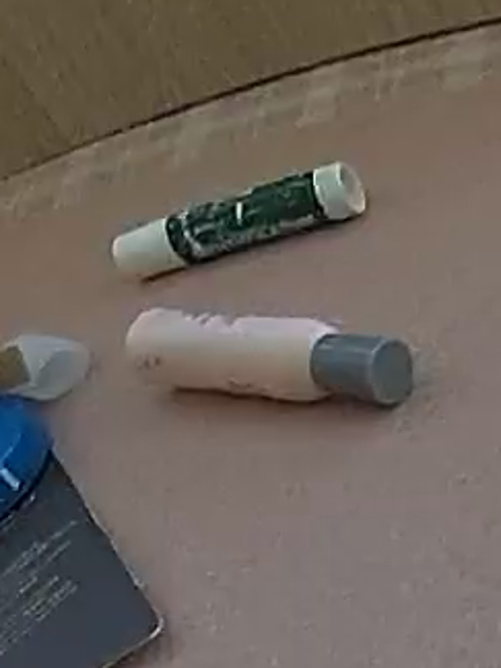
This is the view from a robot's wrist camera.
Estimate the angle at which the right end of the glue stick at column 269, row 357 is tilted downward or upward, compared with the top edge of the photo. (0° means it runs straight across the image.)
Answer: 6° down
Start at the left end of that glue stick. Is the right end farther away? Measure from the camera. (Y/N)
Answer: N
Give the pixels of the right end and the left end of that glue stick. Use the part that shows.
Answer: column 412, row 376 and column 126, row 345
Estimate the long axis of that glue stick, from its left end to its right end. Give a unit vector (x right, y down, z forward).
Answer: (0.77, 0.06, -0.64)
